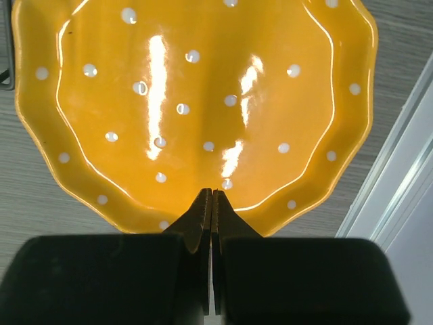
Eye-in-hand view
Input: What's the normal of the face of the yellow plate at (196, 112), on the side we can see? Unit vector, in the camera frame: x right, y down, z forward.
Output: [0.01, 0.47, -0.88]
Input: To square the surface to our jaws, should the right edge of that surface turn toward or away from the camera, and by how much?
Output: Turn it 1° toward the camera
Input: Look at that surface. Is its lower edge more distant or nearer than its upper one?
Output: More distant
